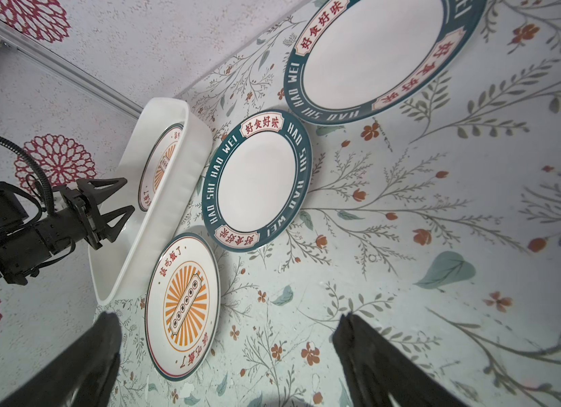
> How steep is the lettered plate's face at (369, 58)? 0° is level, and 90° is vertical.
1 deg
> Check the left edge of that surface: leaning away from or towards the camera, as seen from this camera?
Away
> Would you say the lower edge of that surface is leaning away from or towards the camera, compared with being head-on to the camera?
Towards
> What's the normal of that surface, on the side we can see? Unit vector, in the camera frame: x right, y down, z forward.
(-0.54, -0.27, -0.80)
